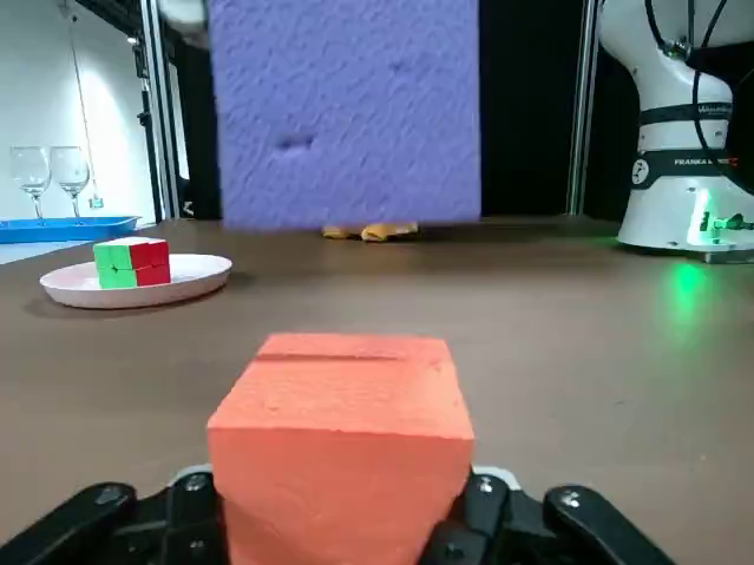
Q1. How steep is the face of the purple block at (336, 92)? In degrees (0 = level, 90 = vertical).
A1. 83°

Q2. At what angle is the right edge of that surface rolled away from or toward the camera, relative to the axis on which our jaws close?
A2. away from the camera by 4°

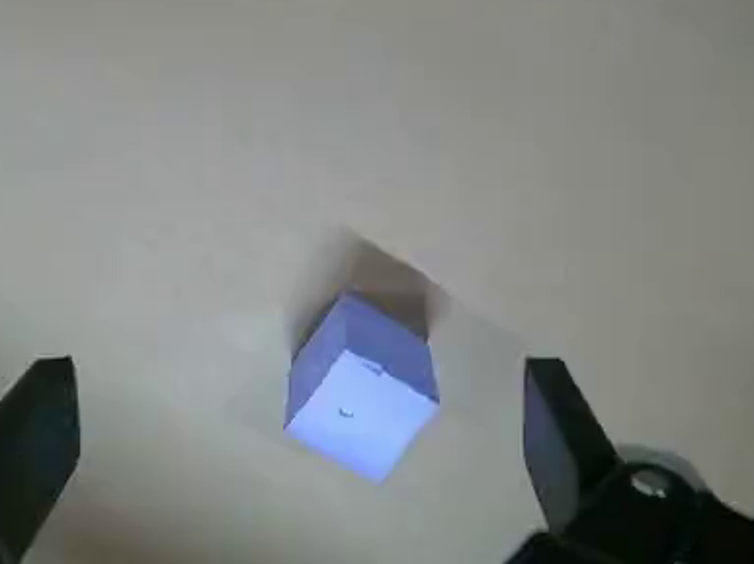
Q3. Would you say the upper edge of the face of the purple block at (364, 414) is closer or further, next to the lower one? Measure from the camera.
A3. closer

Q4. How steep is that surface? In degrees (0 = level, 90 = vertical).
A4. 2°

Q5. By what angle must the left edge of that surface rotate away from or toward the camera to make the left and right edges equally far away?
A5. turn it toward the camera by 1°

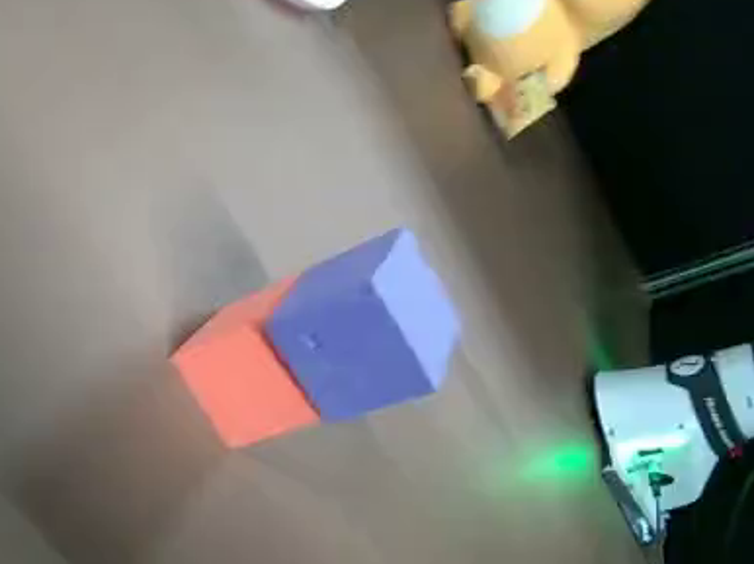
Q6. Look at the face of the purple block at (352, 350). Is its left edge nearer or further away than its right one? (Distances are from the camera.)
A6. further away

